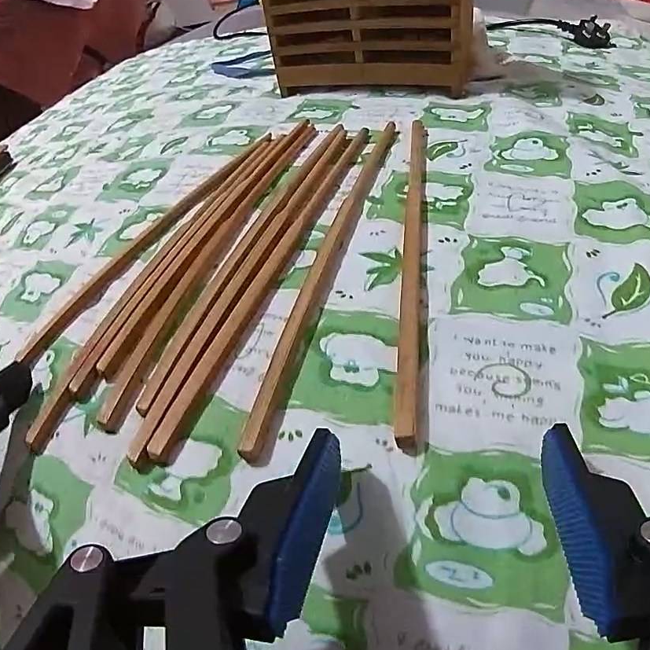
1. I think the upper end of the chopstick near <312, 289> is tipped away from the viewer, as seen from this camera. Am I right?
yes
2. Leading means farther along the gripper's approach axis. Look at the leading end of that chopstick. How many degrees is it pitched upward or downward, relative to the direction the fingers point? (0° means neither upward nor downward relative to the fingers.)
32° up
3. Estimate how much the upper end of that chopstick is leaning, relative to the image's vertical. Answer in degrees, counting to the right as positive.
24
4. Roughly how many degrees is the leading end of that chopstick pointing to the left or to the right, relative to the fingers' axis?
9° right
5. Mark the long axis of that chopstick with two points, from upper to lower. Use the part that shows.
<394, 124> and <243, 459>
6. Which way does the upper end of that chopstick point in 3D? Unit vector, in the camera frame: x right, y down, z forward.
[0.29, -0.74, 0.60]
